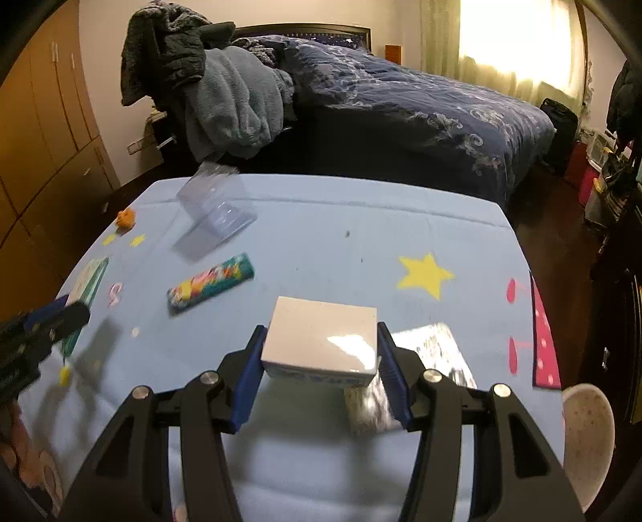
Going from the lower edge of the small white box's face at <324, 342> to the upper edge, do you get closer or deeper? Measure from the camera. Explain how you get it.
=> Normal (right, down, forward): (0.03, -0.71, -0.71)
Result: Deeper.
